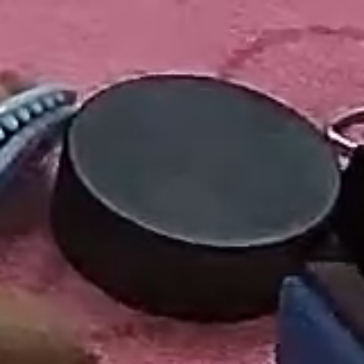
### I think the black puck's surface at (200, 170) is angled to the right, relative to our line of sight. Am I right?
Yes.

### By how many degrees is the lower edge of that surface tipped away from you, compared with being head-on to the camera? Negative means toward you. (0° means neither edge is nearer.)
-50

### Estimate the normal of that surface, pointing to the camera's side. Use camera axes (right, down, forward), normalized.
(0.18, -0.74, -0.64)

